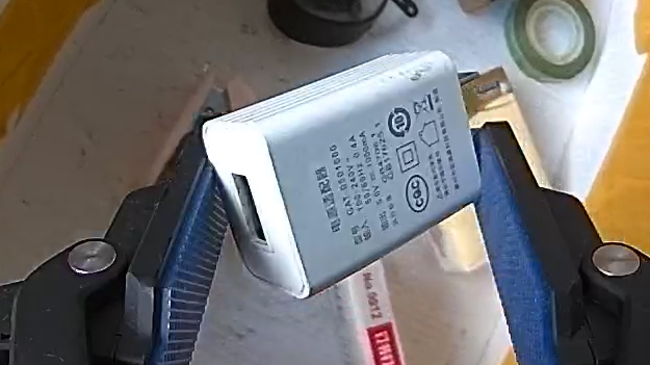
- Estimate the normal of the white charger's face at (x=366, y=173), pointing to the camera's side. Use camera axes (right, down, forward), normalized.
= (0.55, 0.07, -0.83)
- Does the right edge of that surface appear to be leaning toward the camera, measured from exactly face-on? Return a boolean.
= False
